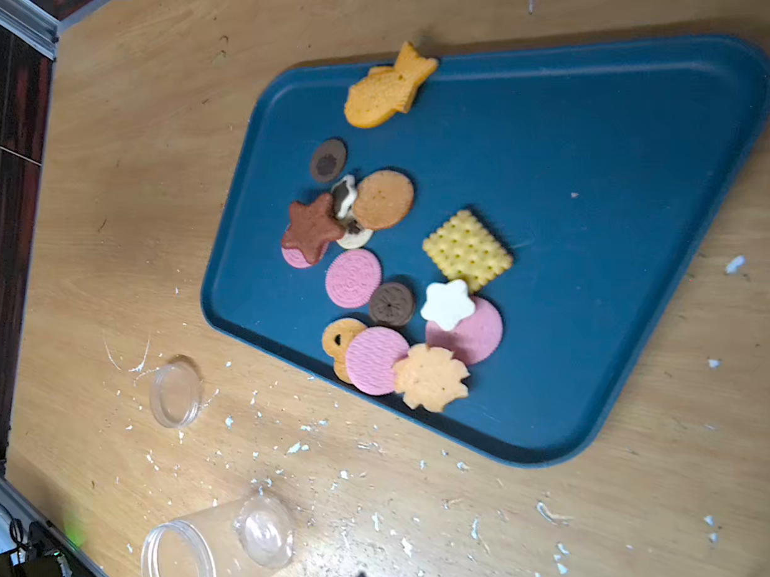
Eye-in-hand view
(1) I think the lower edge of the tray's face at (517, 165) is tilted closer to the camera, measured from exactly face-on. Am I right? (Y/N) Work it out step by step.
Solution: Normal (right, down, forward): [-0.31, -0.18, -0.94]
Result: Y
